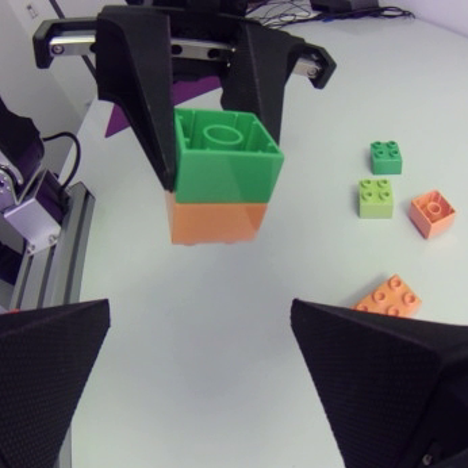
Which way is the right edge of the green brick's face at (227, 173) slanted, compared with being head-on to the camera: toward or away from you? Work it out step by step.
Normal (right, down, forward): [0.23, 0.71, -0.67]
Result: Away
